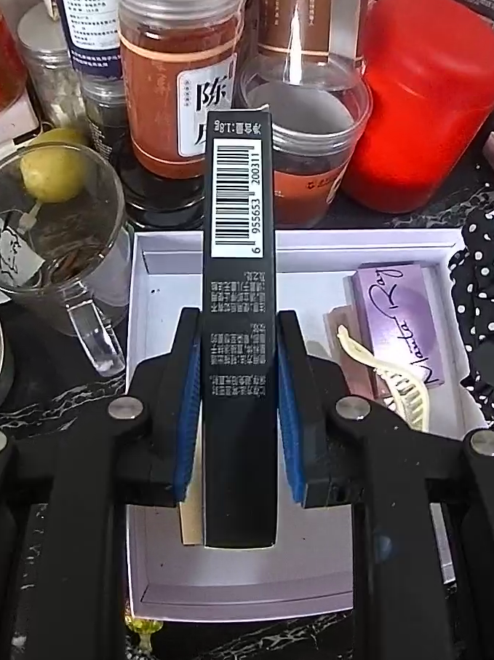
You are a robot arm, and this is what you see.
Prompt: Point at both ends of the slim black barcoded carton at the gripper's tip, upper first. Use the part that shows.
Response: (237, 110) and (237, 548)

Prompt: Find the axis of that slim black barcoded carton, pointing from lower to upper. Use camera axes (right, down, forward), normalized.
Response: x=0.00, y=-1.00, z=-0.06

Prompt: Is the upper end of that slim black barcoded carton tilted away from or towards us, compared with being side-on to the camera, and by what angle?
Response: 4° towards us

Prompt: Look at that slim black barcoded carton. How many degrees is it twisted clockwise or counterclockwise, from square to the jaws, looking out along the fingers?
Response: 0°

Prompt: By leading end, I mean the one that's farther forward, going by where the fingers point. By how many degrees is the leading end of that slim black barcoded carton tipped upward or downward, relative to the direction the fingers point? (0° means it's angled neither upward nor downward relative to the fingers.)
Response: 62° upward

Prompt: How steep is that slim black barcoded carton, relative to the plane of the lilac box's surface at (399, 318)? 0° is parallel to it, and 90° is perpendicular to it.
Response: 19°

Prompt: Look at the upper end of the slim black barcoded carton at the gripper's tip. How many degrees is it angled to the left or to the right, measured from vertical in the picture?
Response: 0°

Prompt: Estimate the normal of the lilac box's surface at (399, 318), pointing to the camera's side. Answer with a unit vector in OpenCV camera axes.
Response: x=0.09, y=-0.27, z=-0.96

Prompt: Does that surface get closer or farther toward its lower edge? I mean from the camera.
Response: closer

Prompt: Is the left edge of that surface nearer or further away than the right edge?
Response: nearer

